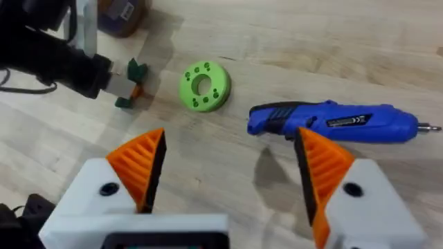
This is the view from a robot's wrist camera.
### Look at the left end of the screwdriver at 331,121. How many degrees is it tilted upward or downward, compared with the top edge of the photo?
4° up

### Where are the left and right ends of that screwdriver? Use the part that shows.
248,114 and 441,129

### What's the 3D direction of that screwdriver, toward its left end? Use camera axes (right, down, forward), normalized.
x=-0.90, y=-0.09, z=0.43

